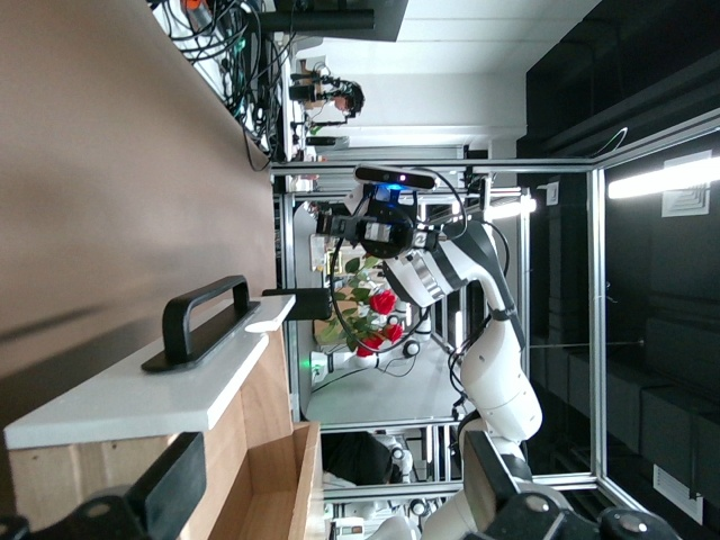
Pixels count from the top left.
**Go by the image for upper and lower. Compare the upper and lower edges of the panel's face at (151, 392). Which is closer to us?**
Lower.

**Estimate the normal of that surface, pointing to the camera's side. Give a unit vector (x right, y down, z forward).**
[-0.04, -0.99, -0.10]

